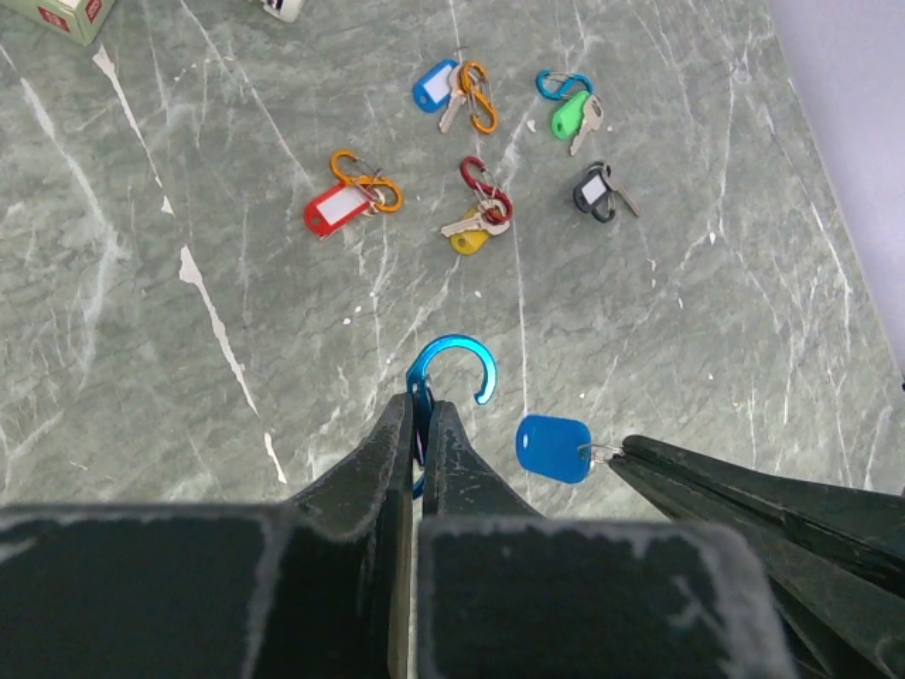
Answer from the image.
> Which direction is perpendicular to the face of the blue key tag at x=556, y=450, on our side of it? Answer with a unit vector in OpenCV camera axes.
[-0.78, -0.14, -0.61]
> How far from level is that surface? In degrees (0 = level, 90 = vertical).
76 deg
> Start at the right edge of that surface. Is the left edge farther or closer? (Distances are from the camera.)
Farther
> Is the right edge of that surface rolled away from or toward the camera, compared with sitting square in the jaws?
Toward the camera
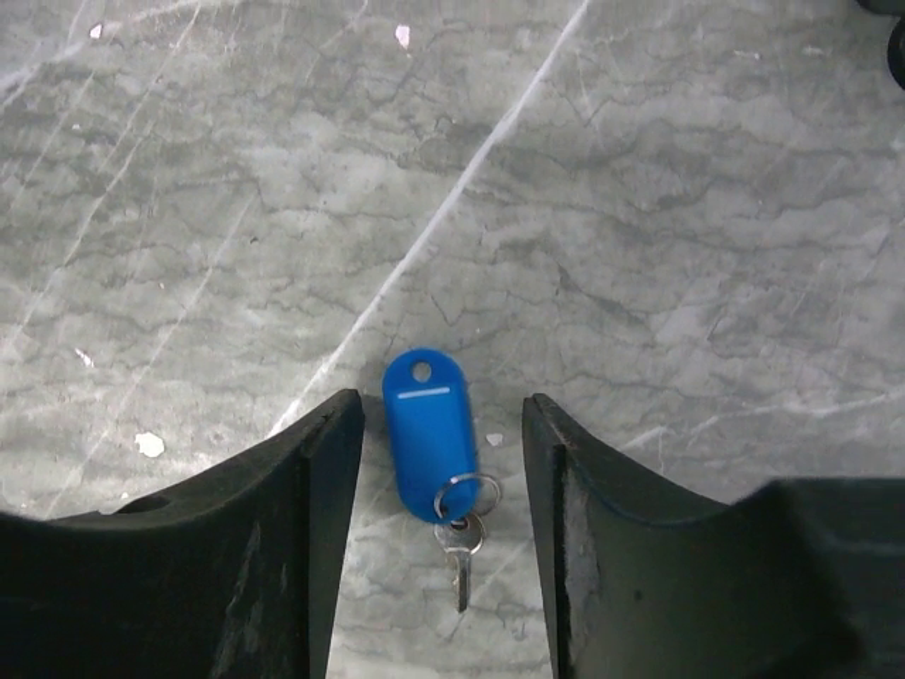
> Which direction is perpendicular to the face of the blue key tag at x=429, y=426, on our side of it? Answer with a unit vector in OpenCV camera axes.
[-0.04, 0.02, -1.00]
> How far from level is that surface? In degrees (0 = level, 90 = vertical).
7 deg
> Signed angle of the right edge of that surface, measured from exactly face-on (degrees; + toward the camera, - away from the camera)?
5
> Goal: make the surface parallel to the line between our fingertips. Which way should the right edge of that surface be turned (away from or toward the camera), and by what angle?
Turn it away from the camera by 1 deg
